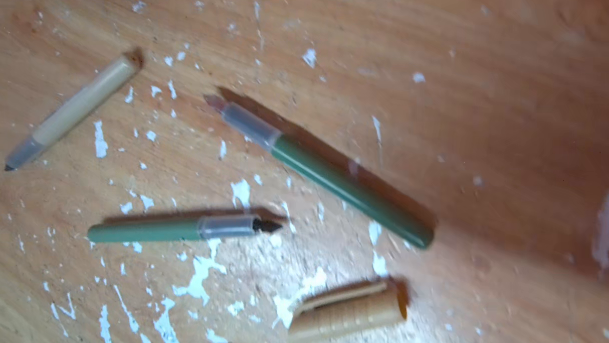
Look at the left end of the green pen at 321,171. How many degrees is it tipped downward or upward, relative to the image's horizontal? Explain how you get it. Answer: Ends: left 204,96; right 430,243
Result: 33 degrees up
